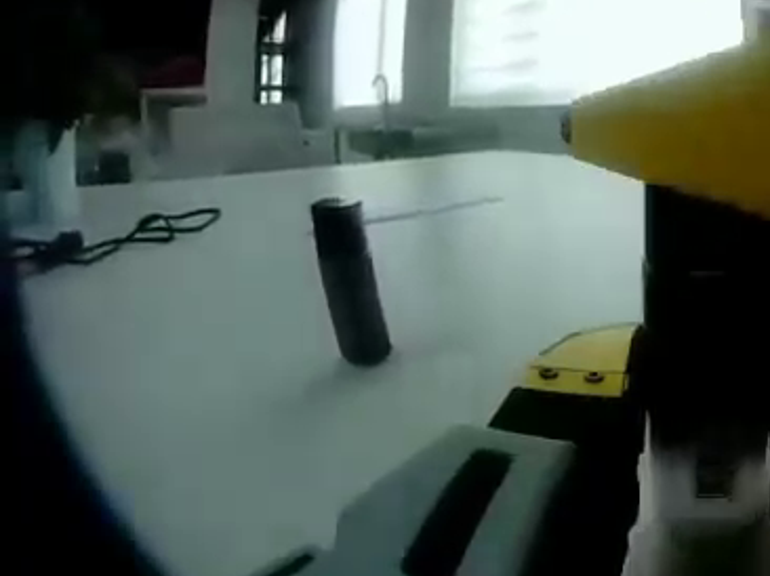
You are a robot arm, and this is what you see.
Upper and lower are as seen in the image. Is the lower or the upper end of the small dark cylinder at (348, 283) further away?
Lower.
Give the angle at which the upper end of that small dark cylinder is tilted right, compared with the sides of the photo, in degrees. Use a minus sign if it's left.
-12
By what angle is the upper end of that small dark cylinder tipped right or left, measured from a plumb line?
1° right.
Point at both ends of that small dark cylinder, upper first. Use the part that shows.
(335, 198) and (369, 366)
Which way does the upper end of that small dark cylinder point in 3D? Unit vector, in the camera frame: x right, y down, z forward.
x=-0.14, y=-0.91, z=-0.38
